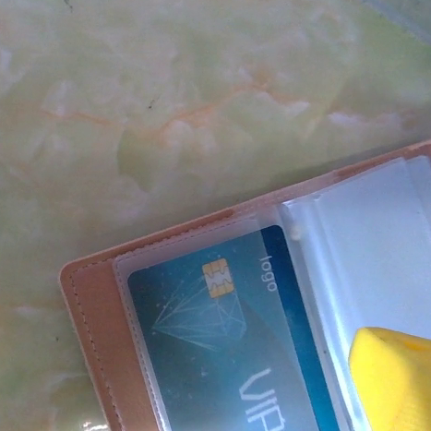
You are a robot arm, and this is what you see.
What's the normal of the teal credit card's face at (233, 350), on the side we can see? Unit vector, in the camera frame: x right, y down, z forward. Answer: x=0.34, y=-0.04, z=-0.94
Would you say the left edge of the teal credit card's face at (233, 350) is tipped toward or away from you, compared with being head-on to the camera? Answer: Toward
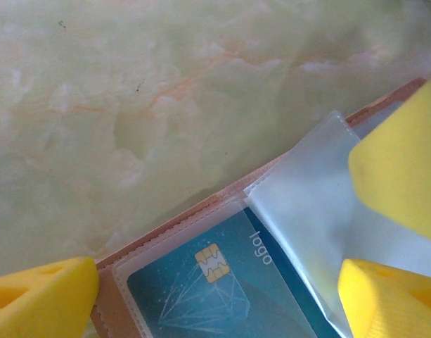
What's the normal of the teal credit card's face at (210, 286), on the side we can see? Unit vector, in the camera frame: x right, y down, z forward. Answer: x=0.03, y=-0.18, z=-0.98
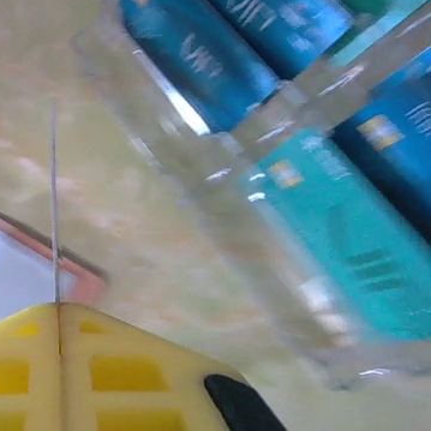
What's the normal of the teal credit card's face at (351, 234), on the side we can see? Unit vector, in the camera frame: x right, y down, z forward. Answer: x=-0.65, y=0.47, z=-0.60
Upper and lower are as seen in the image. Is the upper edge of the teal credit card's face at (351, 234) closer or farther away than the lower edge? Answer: Closer
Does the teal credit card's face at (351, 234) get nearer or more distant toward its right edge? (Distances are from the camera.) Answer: Nearer
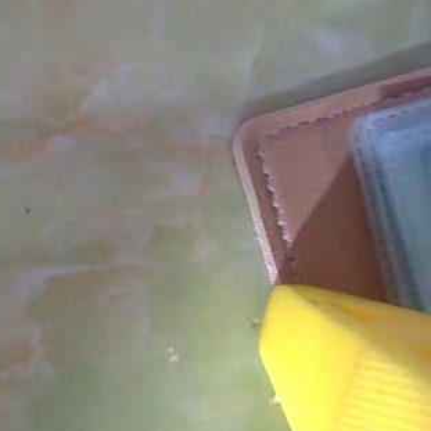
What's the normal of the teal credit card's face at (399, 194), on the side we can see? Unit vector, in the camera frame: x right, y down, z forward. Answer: x=-0.02, y=0.28, z=-0.96
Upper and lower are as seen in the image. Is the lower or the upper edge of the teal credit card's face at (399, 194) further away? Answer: Lower
